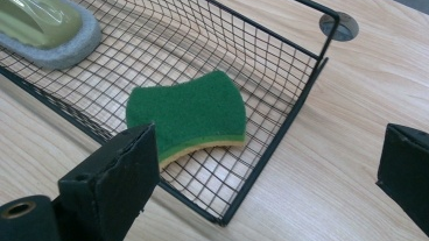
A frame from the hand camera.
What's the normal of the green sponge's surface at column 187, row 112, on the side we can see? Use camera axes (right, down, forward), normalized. (-0.03, -0.46, -0.89)
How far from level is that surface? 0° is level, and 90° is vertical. 5°.
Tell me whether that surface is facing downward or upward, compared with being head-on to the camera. Up.
